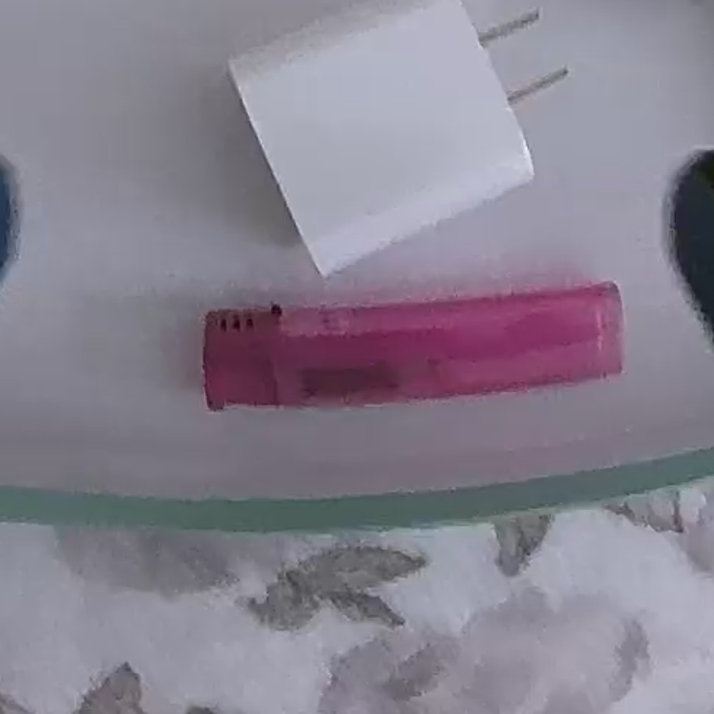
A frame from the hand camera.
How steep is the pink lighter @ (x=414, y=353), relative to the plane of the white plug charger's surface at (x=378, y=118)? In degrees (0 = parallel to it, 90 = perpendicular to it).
4 degrees
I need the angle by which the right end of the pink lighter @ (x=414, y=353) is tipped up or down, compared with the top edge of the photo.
5 degrees up
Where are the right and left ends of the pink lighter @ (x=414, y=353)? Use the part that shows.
(x=624, y=325) and (x=202, y=365)
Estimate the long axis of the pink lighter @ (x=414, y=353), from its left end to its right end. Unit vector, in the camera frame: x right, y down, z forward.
x=1.00, y=-0.07, z=-0.03
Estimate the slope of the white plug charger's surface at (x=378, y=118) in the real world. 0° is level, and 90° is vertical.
2 degrees
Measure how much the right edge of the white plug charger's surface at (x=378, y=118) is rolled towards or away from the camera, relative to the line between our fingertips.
1 degree away
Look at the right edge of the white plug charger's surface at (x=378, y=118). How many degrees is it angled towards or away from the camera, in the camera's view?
4 degrees away
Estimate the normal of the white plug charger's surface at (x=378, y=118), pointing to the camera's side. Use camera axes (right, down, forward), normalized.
x=0.06, y=0.21, z=-0.98
